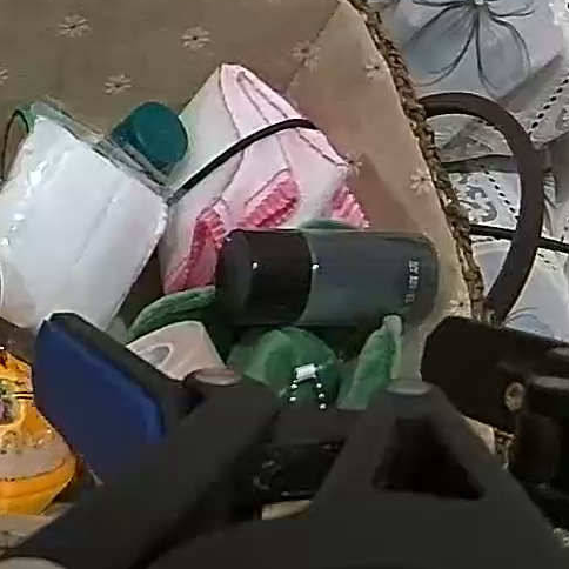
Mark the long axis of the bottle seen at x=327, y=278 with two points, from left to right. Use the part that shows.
x=215, y=279 and x=438, y=275
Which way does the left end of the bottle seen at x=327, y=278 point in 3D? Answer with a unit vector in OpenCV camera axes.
[-0.88, -0.01, -0.47]
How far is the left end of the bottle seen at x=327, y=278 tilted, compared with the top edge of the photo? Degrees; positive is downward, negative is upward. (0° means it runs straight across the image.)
1
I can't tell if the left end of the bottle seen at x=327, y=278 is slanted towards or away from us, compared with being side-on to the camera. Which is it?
Towards us.
